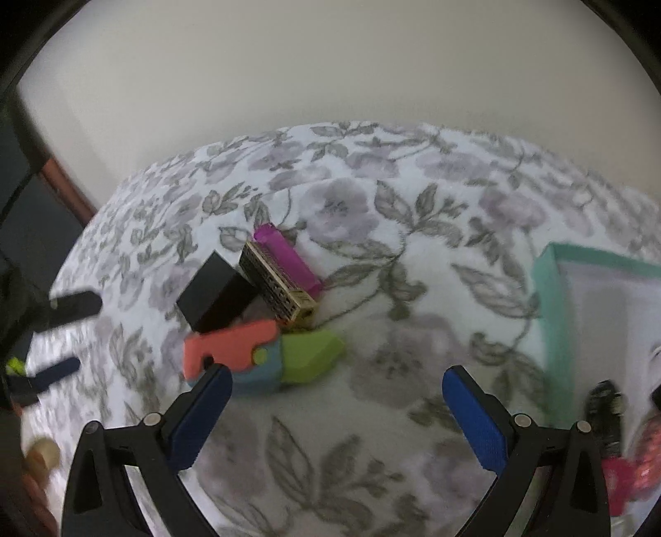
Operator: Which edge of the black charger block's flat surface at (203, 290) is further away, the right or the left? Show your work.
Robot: Normal (right, down, forward): (-0.28, -0.47, -0.84)
Result: Left.
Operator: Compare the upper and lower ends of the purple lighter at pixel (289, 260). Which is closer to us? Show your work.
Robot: Ends: lower (319, 295); upper (260, 225)
Axis, upper to lower (right, down, forward): (0.58, 0.61, -0.54)
Result: Lower.
